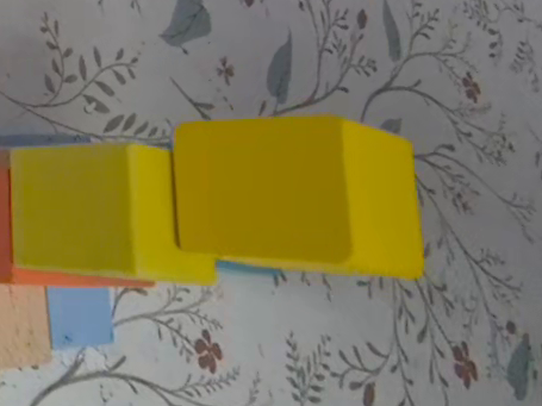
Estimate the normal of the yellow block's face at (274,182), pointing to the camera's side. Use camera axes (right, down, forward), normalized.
(-0.39, -0.08, -0.92)
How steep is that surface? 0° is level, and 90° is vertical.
88 degrees
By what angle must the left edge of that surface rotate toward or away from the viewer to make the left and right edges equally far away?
turn it 23 degrees toward the viewer
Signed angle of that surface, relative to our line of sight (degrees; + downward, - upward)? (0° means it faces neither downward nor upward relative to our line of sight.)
-6
